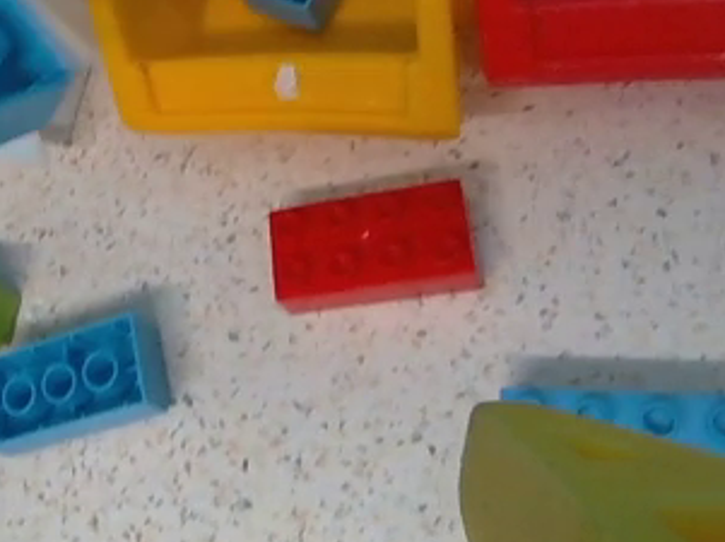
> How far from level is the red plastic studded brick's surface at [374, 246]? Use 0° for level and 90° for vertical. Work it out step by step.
Normal (right, down, forward): (-0.23, -0.22, -0.95)
Up: (-0.22, -0.25, -0.94)
Result: 2 deg
